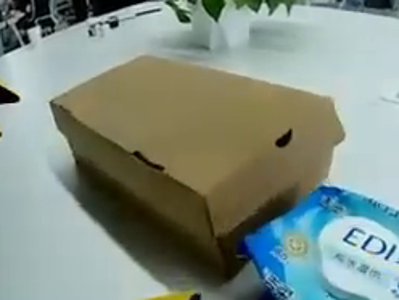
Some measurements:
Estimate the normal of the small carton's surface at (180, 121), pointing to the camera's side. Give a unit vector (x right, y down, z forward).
[-0.19, -0.82, -0.55]
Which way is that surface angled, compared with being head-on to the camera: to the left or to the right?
Left.
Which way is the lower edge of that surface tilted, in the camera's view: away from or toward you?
Toward.
